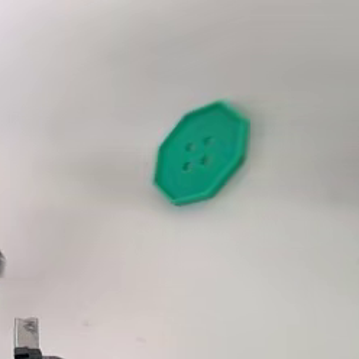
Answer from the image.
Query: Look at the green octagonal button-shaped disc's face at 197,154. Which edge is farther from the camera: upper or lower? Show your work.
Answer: Normal (right, down, forward): x=-0.56, y=-0.39, z=-0.73
Result: The upper edge
